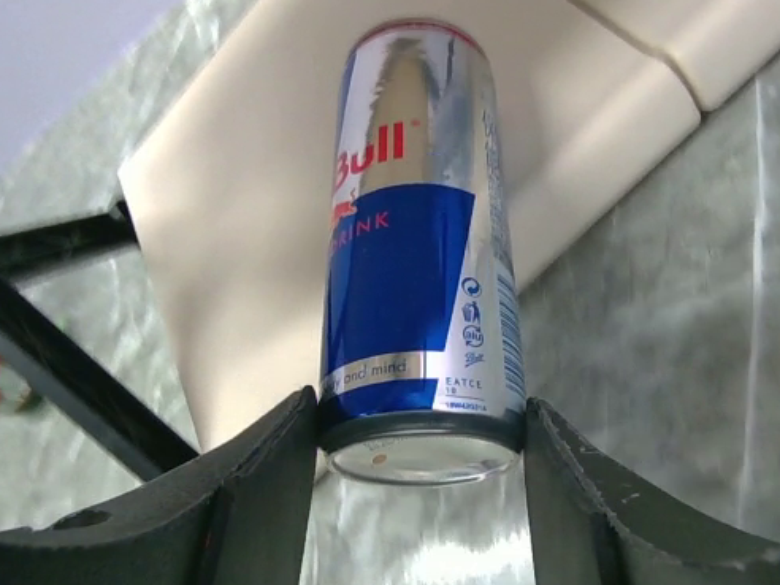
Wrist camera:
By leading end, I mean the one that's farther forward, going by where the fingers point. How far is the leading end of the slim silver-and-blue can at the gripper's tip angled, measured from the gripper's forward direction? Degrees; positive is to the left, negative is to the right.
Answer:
1
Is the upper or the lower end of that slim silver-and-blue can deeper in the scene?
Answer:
the upper end
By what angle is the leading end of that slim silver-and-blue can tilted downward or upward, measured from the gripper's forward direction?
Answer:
upward by 13 deg
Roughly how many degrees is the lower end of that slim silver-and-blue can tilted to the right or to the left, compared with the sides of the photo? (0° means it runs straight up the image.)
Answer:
to the left by 1 deg
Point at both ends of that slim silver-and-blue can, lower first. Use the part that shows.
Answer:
column 420, row 485 and column 427, row 18
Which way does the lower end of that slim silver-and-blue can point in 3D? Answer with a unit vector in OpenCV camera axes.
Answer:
x=-0.04, y=0.86, z=-0.50
